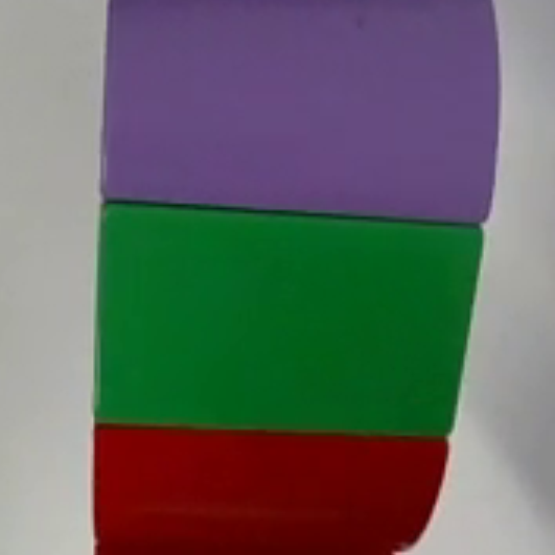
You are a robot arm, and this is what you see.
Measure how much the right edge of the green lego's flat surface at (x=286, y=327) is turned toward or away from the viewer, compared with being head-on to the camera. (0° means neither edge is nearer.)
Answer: 5 degrees away.
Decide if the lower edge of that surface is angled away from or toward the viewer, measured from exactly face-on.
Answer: Away.
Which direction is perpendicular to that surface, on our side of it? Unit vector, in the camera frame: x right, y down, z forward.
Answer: [0.08, 0.33, -0.94]
